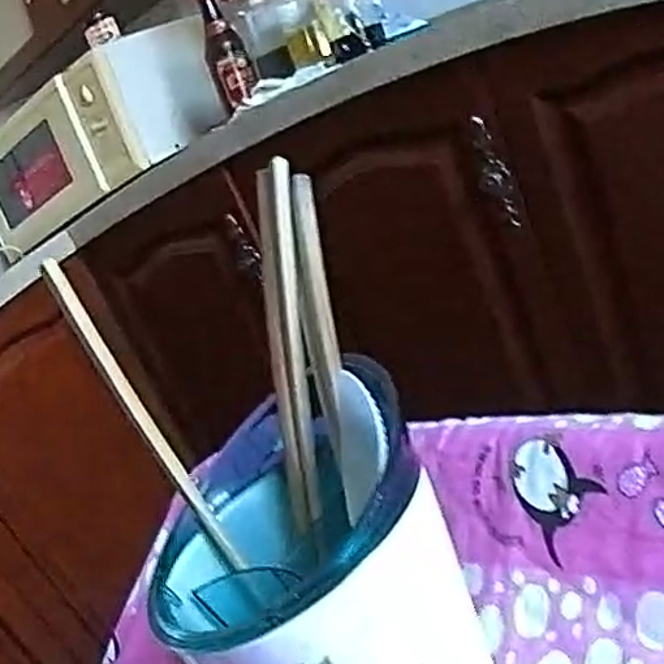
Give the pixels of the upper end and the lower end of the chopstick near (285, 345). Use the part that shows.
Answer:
(273, 157) and (312, 532)
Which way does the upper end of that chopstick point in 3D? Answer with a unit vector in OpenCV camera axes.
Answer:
[-0.13, -0.99, -0.04]
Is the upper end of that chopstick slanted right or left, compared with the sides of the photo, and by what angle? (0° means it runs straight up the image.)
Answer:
left by 6 degrees
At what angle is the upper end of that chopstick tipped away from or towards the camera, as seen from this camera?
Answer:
towards by 3 degrees
